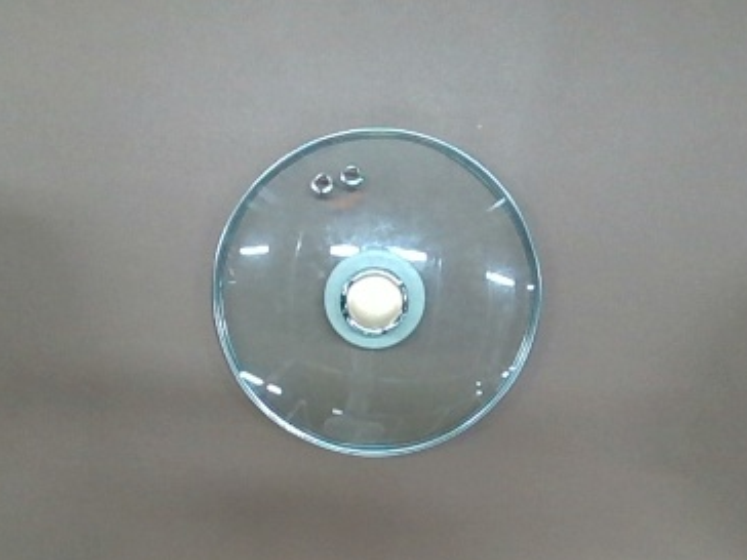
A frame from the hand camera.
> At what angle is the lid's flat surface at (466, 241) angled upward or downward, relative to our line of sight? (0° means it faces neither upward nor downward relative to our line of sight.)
0 degrees.
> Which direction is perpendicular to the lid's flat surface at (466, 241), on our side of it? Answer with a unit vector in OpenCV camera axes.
[0.02, 0.05, -1.00]
